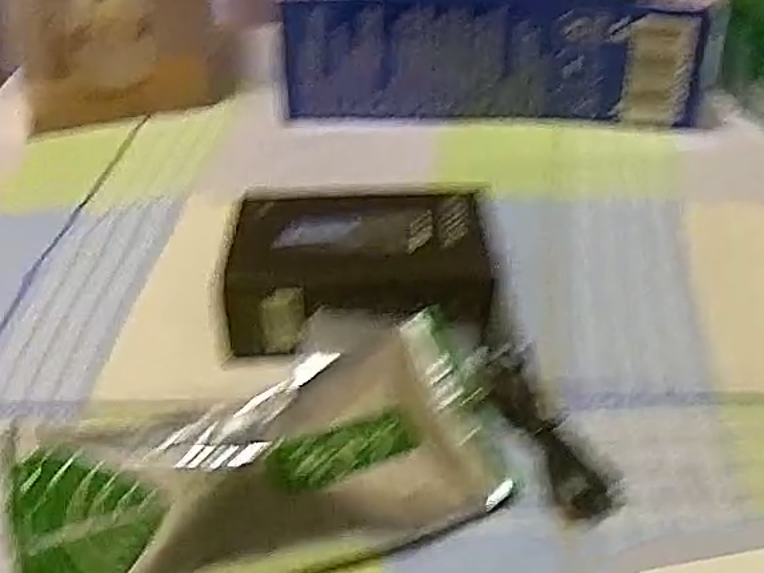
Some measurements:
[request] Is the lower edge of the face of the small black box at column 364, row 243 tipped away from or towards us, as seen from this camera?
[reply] Towards.
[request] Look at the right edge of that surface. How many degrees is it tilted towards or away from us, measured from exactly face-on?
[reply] 5 degrees towards.
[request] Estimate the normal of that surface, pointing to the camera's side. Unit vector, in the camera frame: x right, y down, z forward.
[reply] (-0.04, -0.80, -0.60)
